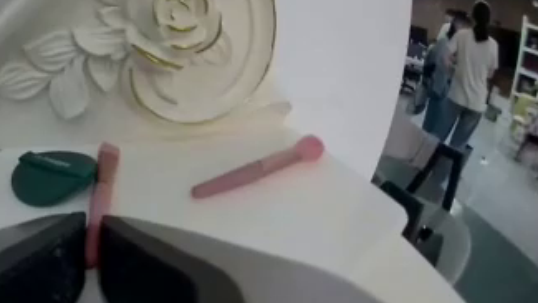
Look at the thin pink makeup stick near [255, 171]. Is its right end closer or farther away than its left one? Farther away
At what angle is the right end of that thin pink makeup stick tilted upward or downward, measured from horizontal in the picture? Up by 22°
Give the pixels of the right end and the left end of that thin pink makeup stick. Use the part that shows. [322, 142] and [191, 194]
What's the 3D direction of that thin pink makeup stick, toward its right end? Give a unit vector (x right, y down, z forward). (0.66, -0.25, 0.71)
